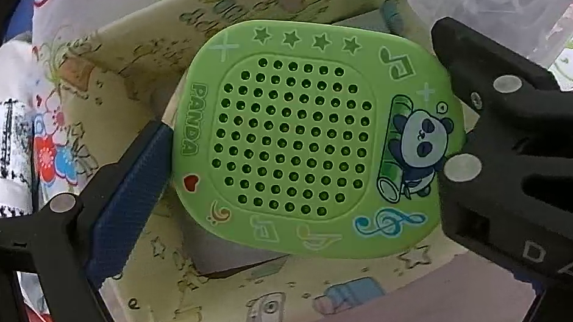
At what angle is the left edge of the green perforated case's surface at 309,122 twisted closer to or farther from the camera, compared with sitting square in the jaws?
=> 2° farther
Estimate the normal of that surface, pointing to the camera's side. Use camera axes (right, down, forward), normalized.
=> x=-0.09, y=0.03, z=-1.00
